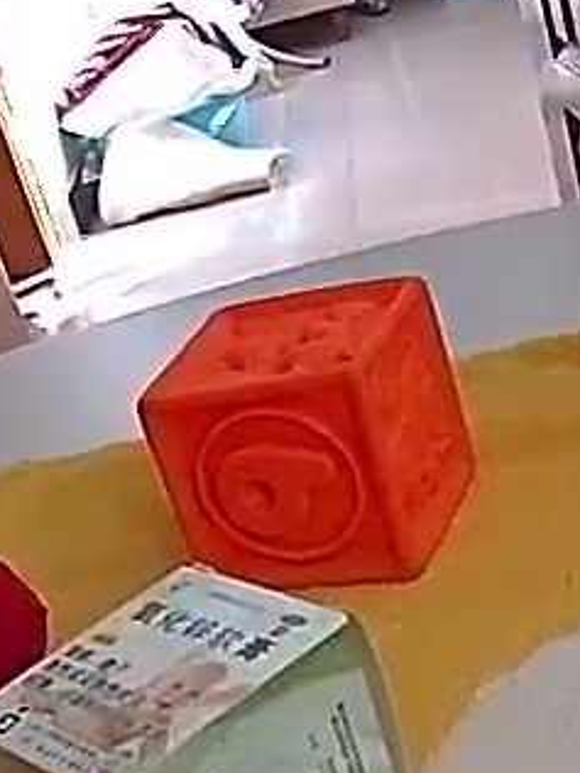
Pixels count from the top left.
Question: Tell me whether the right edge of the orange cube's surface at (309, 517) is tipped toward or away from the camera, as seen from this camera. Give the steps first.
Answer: Normal (right, down, forward): (-0.34, 0.38, -0.86)
Result: toward the camera

